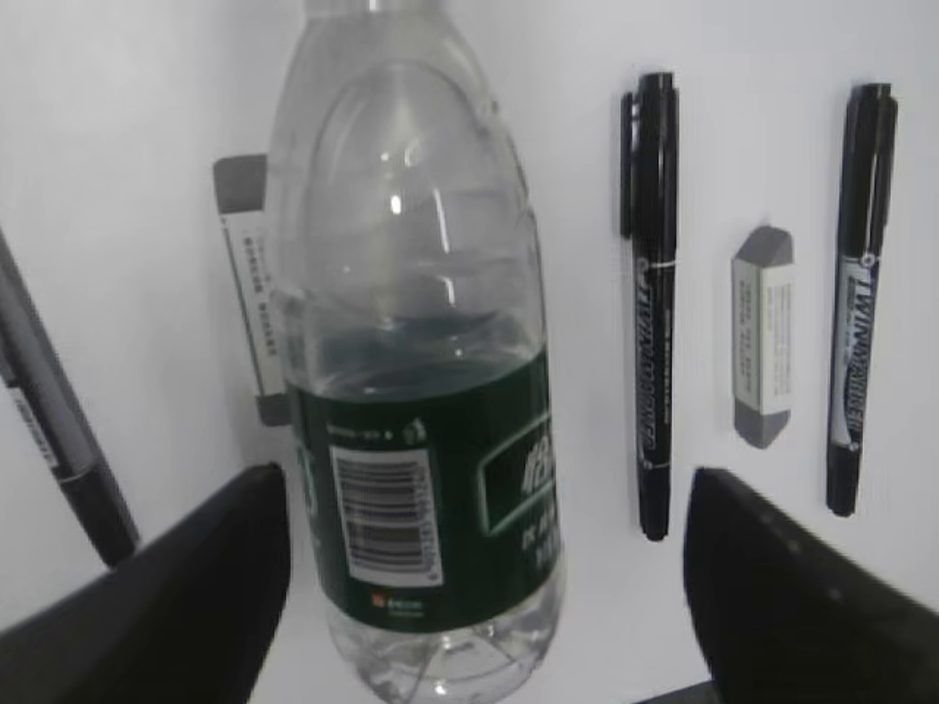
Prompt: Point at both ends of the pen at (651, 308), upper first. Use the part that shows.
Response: (649, 74) and (655, 540)

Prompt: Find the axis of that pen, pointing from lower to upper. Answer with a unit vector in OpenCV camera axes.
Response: [-0.09, -0.93, -0.36]

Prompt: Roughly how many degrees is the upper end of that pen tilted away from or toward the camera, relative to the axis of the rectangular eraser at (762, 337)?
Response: toward the camera by 1°

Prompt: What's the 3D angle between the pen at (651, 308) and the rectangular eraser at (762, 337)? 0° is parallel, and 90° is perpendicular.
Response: 2°

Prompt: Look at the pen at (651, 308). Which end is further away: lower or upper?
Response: the lower end

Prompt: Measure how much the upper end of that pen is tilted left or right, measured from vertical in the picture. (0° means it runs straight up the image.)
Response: left by 1°

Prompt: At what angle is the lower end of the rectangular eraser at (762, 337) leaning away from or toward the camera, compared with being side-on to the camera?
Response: away from the camera by 20°

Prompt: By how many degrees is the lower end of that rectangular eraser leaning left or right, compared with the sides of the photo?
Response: 0°

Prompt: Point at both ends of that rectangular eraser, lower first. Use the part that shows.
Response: (762, 448) and (762, 228)

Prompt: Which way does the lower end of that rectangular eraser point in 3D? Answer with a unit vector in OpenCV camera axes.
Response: [0.13, 0.93, 0.34]

